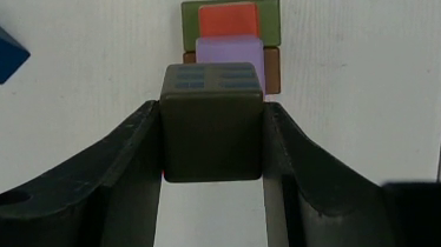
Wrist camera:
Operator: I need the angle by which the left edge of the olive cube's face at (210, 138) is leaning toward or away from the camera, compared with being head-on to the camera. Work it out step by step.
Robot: Normal (right, down, forward): (0.04, 0.39, -0.92)
Result: toward by 1°
